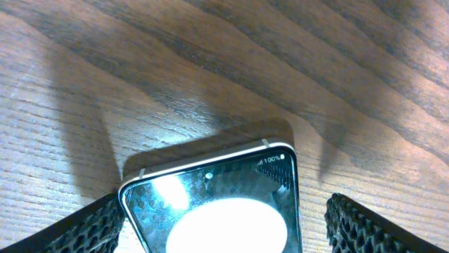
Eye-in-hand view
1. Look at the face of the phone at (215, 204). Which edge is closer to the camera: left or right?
The left edge.
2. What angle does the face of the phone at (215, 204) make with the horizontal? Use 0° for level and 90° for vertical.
1 degree.
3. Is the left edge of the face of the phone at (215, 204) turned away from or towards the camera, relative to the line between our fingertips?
Towards the camera.
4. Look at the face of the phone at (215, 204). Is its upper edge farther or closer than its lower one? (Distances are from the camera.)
Closer.
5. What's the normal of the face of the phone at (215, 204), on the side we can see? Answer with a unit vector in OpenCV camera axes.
x=0.14, y=0.37, z=-0.92
